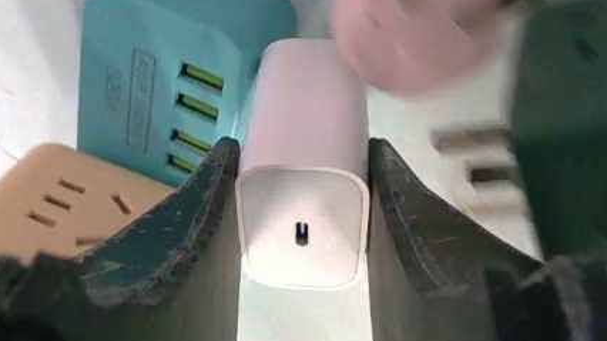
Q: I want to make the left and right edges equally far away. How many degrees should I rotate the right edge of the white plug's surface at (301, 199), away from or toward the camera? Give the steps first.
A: Normal (right, down, forward): [-0.06, 0.69, -0.72]
Result: turn it away from the camera by 5°
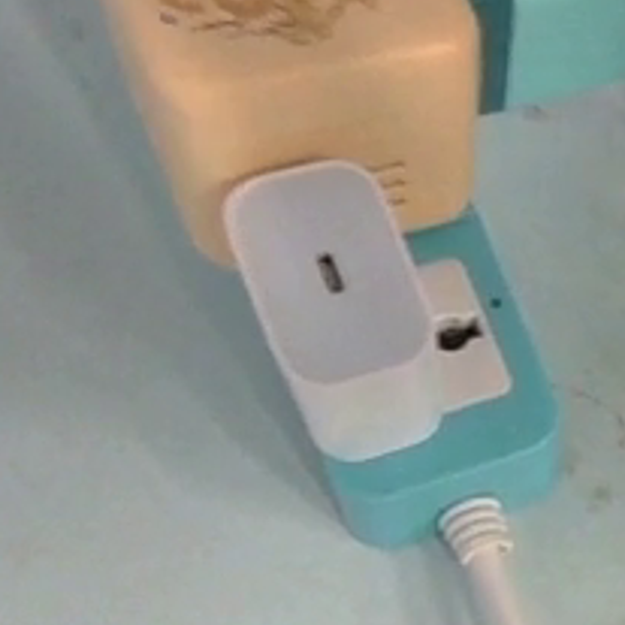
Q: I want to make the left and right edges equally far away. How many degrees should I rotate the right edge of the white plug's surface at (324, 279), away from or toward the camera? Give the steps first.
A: Normal (right, down, forward): [-0.13, -0.41, -0.90]
Result: turn it away from the camera by 8°
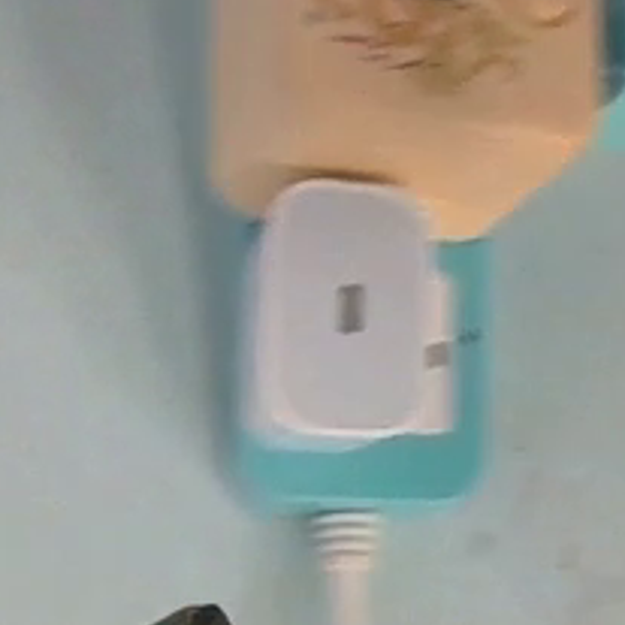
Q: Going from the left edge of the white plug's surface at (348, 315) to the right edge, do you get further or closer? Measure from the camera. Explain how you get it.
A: Normal (right, down, forward): [0.11, -0.19, -0.98]
Result: further
